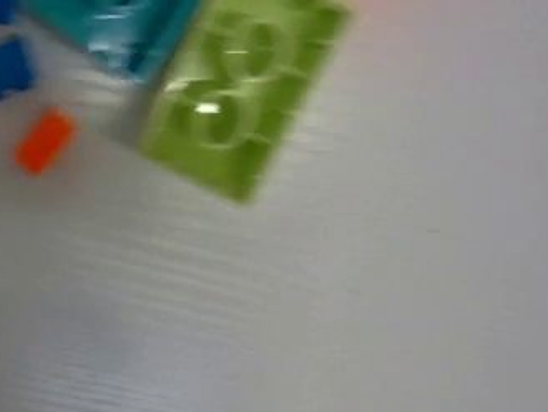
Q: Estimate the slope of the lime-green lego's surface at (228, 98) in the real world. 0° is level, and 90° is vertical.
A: 5°
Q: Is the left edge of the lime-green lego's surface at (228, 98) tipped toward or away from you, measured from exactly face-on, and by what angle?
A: 13° toward
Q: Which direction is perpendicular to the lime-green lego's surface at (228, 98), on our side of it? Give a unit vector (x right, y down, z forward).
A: [0.28, 0.31, -0.91]
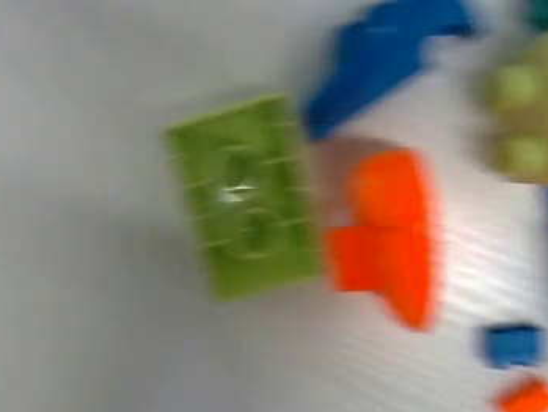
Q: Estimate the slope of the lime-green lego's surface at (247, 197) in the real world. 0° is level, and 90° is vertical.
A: 4°
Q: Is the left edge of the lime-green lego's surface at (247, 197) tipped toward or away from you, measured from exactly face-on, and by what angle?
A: 0°
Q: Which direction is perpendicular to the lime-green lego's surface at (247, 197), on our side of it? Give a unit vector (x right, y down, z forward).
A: [0.03, 0.00, -1.00]
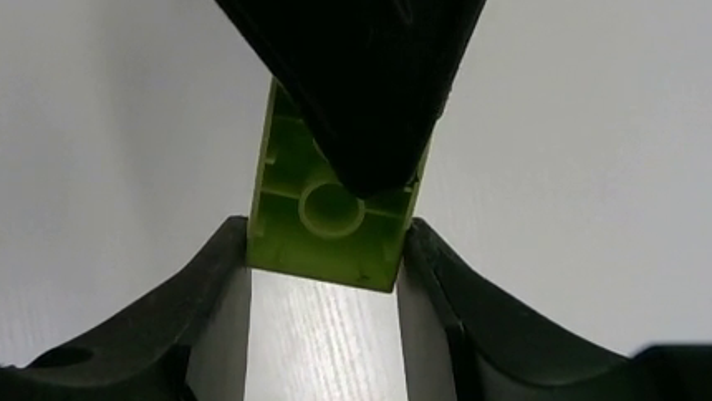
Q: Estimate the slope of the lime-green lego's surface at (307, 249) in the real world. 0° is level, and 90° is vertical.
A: 22°
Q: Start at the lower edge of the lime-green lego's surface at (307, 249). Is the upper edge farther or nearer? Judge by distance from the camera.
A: Nearer
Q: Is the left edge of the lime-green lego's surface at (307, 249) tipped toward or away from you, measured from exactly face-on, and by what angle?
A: 5° toward
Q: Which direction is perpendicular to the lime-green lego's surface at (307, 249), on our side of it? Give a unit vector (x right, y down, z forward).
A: [0.14, 0.44, -0.89]
